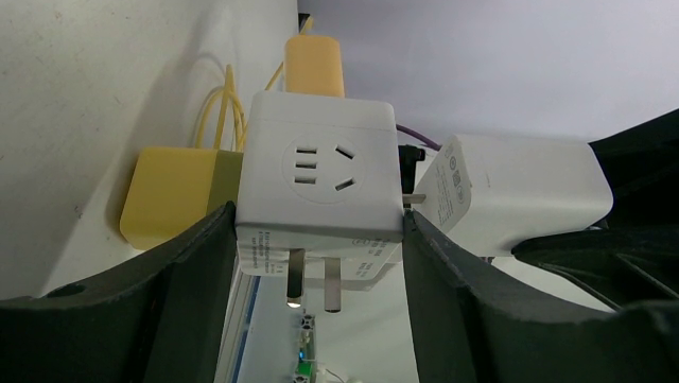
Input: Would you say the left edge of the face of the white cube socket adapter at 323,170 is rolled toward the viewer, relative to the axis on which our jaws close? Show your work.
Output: Normal (right, down, forward): [0.14, -0.47, -0.87]
Line between the fingertips: [1.00, 0.01, 0.00]
Result: yes
